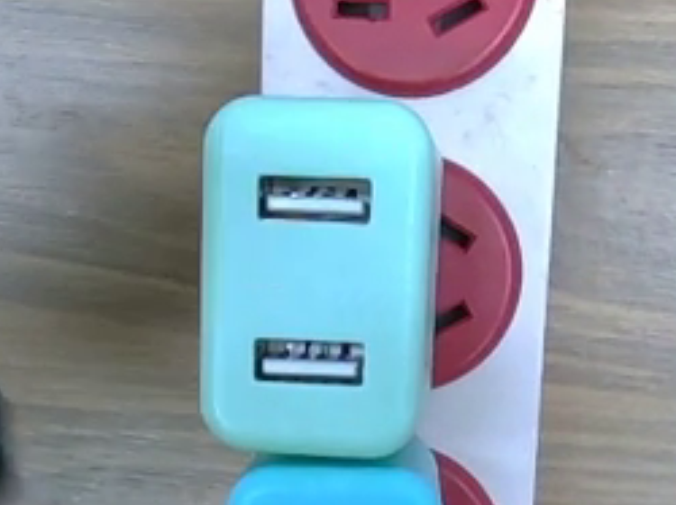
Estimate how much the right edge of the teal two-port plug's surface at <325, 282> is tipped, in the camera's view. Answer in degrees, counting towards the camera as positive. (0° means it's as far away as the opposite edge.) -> 7
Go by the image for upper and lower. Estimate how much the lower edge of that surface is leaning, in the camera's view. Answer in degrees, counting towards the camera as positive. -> 1
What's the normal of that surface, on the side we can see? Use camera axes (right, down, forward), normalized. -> x=-0.11, y=-0.04, z=-0.99
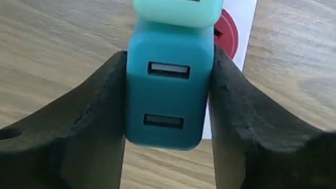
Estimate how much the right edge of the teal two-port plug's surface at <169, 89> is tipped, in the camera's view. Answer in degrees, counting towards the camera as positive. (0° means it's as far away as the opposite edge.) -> 7
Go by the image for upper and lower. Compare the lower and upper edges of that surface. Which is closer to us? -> the upper edge
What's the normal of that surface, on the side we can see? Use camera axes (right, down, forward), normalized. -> x=-0.10, y=0.47, z=-0.88
